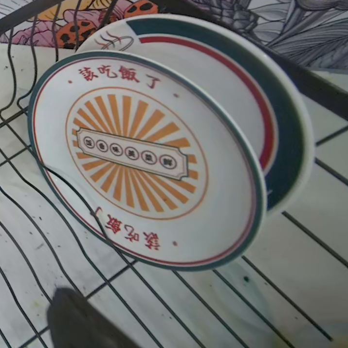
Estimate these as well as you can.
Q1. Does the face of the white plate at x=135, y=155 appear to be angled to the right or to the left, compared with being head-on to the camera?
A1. Left.

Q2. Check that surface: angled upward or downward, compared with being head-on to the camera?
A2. Down.

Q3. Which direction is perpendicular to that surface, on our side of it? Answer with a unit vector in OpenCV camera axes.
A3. [-0.47, 0.44, -0.77]

